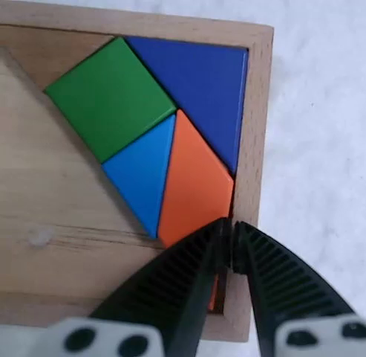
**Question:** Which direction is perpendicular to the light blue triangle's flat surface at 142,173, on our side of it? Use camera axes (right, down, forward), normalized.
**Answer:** (-0.12, -0.09, -0.99)

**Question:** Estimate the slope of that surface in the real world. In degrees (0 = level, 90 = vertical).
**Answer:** 2°

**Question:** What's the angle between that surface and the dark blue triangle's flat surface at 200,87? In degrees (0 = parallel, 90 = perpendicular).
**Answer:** 1°

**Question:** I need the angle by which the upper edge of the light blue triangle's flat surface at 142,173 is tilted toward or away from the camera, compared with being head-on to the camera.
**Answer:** 6° away

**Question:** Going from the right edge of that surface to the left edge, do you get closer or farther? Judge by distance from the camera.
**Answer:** Farther

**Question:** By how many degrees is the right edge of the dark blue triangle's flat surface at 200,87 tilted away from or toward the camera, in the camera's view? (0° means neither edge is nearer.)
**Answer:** 4° toward

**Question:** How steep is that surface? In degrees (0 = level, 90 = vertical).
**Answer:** 1°

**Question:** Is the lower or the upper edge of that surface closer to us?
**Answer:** Lower

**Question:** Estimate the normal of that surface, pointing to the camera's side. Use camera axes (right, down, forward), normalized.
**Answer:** (-0.13, -0.08, -0.99)

